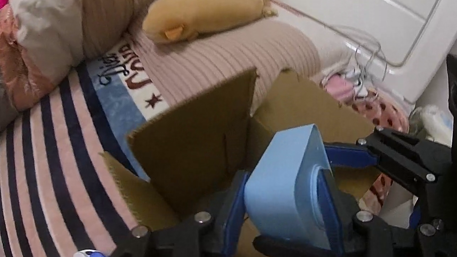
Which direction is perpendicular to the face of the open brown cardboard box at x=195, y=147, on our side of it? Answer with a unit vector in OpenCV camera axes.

(0.63, 0.61, -0.49)

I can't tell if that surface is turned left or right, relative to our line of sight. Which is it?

Right

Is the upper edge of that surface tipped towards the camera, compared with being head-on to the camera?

Yes

